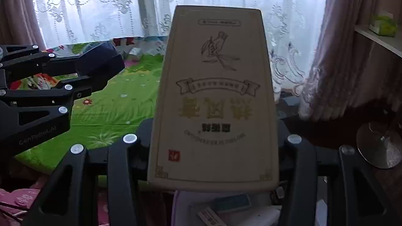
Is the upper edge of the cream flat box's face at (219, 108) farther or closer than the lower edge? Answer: Farther
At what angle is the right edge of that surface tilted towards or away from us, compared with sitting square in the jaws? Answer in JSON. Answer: {"direction": "away", "degrees": 1}
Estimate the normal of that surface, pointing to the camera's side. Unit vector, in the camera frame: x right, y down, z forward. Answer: [-0.04, -0.23, -0.97]
